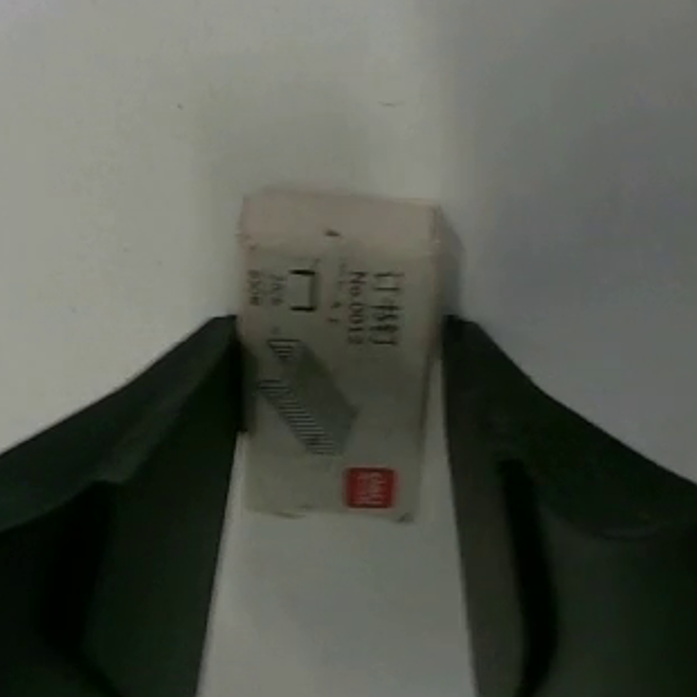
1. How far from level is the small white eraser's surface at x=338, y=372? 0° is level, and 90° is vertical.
3 deg
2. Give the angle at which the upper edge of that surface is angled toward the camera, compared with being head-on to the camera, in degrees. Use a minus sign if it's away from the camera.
33
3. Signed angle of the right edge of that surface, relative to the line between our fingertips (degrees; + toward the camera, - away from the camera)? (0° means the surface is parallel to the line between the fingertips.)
2
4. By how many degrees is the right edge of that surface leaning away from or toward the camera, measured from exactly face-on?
toward by 4 deg
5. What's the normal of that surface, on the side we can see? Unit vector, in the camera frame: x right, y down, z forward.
(-0.05, 0.52, -0.85)
